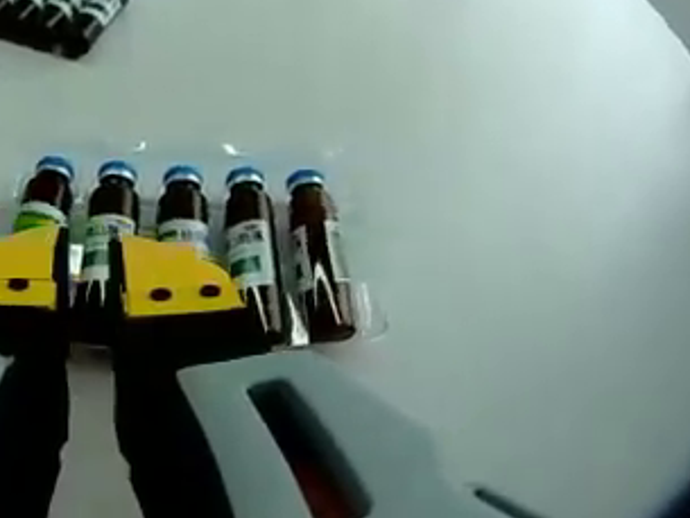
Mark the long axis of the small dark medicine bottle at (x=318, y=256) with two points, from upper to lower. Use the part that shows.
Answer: (x=302, y=169) and (x=330, y=343)
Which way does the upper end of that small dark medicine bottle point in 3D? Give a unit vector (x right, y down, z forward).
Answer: [-0.22, -0.91, 0.37]
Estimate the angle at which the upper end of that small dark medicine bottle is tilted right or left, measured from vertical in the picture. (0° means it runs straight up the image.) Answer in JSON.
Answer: {"direction": "left", "degrees": 9}
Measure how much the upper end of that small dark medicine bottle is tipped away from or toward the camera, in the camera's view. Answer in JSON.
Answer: {"direction": "away", "degrees": 23}
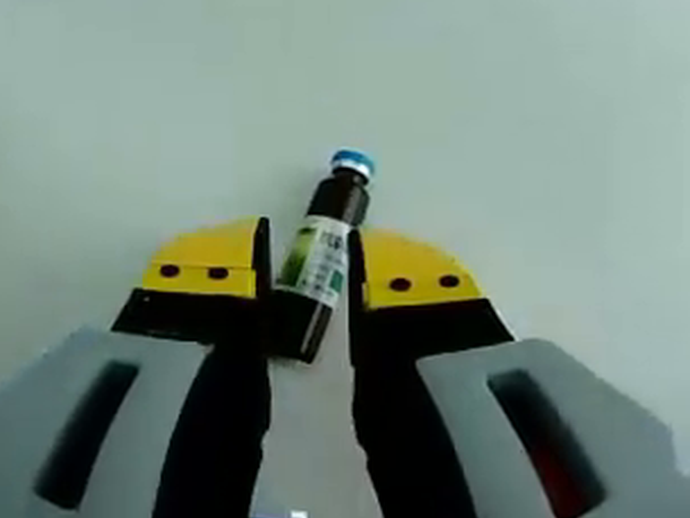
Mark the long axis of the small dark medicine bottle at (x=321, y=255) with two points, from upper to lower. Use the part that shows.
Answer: (x=355, y=151) and (x=284, y=357)
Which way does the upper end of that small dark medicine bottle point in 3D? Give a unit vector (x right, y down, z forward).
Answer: [0.27, -0.92, 0.28]
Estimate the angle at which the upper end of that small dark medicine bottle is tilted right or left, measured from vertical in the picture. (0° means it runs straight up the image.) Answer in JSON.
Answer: {"direction": "right", "degrees": 19}
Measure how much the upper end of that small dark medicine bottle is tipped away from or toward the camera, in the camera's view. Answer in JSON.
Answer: {"direction": "away", "degrees": 17}
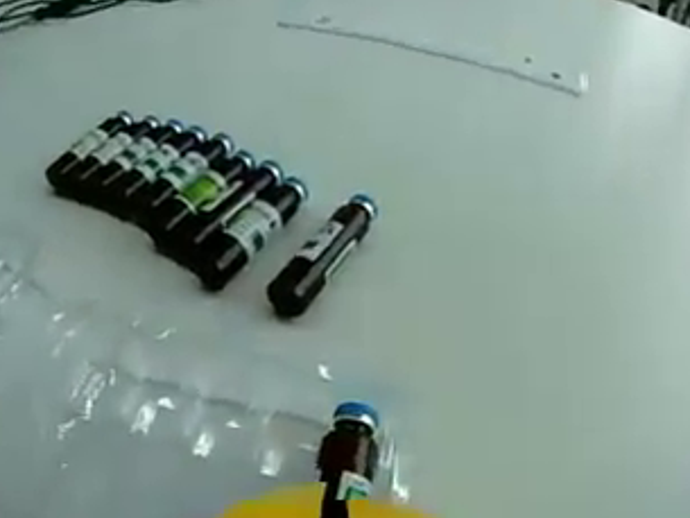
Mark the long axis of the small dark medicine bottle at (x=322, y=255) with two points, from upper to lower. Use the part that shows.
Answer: (x=371, y=199) and (x=274, y=311)
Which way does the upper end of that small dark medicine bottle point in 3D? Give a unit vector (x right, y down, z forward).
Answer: [0.52, -0.64, 0.57]
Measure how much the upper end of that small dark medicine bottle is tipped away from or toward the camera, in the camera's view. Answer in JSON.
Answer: {"direction": "away", "degrees": 34}
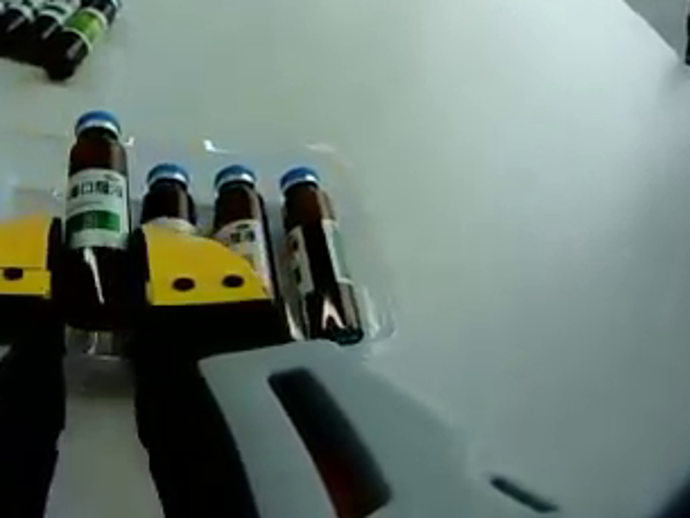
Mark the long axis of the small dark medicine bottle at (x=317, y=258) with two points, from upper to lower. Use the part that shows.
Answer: (x=294, y=168) and (x=336, y=348)
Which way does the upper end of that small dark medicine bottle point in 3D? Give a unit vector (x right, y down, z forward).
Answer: [-0.28, -0.87, 0.42]
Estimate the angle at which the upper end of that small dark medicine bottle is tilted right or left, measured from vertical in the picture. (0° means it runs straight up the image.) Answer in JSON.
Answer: {"direction": "left", "degrees": 13}
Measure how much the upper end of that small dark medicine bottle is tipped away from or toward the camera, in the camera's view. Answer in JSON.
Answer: {"direction": "away", "degrees": 27}
